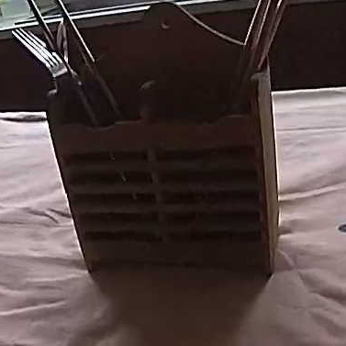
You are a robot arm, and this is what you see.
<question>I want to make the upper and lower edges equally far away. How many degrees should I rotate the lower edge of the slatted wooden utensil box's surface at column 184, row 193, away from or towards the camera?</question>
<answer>turn it 27° towards the camera</answer>
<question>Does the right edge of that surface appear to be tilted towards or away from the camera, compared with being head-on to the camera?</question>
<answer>towards the camera</answer>
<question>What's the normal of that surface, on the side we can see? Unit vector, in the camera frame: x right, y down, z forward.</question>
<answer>x=-0.24, y=0.42, z=-0.88</answer>
